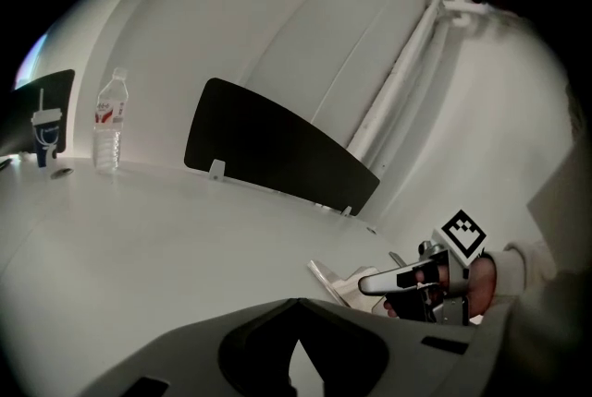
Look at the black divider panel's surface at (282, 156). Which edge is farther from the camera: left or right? the right edge
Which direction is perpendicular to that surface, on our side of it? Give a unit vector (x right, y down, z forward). (0.40, 0.44, -0.80)
